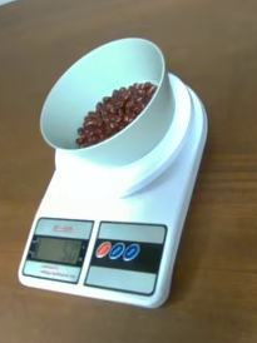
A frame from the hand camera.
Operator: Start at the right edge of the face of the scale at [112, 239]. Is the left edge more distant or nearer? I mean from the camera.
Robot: More distant
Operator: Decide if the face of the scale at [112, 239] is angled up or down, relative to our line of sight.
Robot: Up
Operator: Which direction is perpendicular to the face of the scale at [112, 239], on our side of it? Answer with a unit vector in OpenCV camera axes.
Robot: [-0.53, -0.42, -0.74]
